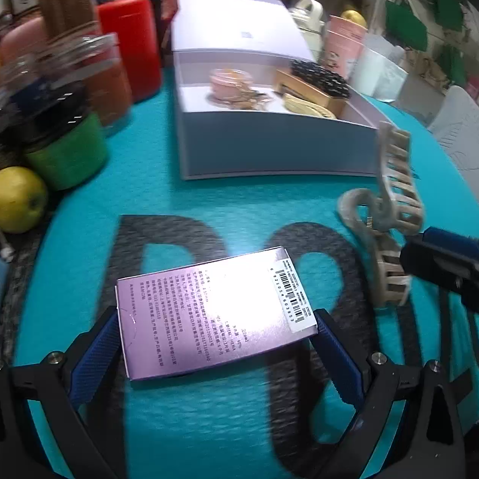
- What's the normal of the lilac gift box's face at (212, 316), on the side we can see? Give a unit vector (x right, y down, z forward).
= [0.13, -0.51, -0.85]
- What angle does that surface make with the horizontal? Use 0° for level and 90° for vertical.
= 2 degrees.
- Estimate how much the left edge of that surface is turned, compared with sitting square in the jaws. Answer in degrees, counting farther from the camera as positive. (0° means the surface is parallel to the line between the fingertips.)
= -1
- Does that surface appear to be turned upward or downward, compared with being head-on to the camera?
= Up.
